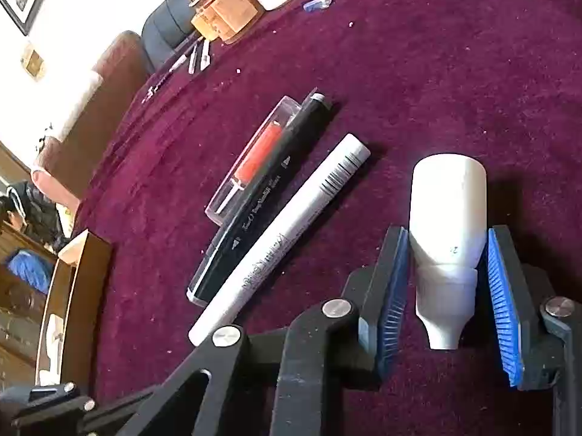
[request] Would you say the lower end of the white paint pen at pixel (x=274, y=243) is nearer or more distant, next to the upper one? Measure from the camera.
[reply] more distant
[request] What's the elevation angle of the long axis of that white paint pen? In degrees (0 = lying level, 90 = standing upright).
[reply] 2°
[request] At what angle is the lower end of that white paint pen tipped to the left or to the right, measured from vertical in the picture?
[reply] 40° left
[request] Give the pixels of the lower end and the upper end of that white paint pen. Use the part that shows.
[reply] (x=194, y=345) and (x=361, y=142)
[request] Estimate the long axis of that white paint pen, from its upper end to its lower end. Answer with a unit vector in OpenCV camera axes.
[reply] (-0.64, 0.73, 0.25)
